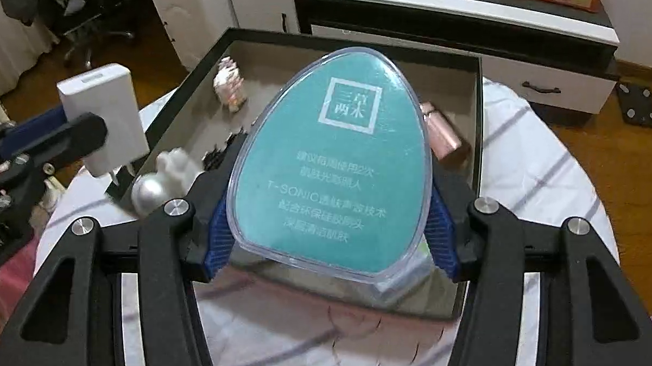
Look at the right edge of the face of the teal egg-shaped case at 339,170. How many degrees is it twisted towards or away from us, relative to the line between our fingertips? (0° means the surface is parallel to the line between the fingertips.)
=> 3° towards us
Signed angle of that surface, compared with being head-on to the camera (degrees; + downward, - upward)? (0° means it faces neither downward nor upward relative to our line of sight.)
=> -16
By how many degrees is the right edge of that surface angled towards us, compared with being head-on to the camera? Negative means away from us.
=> 1
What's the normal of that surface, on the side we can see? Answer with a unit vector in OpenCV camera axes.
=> (-0.06, -0.24, -0.97)
